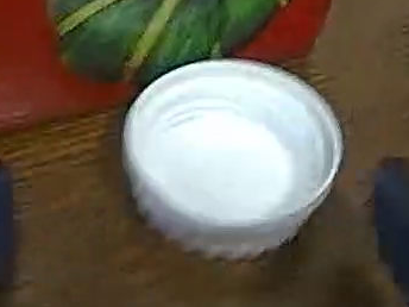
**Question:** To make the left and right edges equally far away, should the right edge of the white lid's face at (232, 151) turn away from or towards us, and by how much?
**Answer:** turn it towards us by 9 degrees

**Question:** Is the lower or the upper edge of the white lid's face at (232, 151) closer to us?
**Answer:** the lower edge

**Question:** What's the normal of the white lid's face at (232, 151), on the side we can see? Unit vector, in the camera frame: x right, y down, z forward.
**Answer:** (0.10, -0.56, -0.82)

